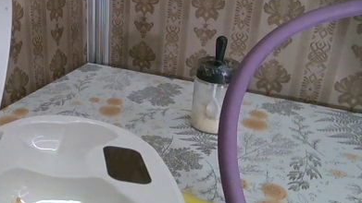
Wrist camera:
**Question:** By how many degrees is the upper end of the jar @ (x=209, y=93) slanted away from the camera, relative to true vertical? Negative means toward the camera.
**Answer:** -1

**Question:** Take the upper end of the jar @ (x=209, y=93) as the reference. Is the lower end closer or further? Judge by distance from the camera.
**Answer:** further

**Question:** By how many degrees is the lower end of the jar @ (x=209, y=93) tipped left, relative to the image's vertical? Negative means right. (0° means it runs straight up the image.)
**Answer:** 13

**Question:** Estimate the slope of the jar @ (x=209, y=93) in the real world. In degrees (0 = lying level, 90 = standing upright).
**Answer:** 85°

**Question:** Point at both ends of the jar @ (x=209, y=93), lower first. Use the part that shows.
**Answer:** (x=200, y=130) and (x=217, y=56)

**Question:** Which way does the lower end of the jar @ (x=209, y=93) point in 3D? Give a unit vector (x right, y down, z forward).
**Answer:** [-0.18, 0.89, 0.43]

